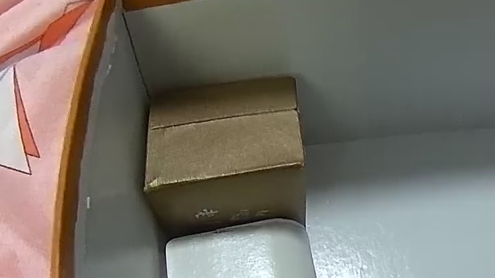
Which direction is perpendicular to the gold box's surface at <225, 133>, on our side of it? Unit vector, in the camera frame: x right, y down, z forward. (-0.06, -0.59, -0.81)
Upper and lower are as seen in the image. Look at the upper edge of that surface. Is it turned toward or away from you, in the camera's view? Away
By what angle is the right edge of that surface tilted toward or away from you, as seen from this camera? 7° toward
